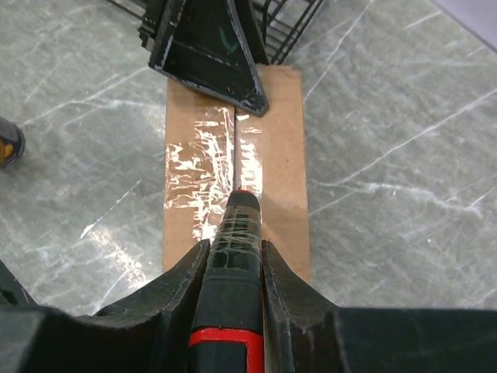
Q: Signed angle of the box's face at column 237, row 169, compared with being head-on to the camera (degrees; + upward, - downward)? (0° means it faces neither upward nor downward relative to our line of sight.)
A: 17
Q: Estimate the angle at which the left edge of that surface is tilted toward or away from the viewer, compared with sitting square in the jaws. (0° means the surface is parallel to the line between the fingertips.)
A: toward the viewer by 2 degrees
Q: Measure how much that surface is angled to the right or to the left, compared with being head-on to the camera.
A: 0 degrees
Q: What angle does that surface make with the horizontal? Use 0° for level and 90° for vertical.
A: 3 degrees
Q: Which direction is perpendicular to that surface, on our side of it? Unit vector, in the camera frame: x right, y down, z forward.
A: (0.03, -0.24, -0.97)
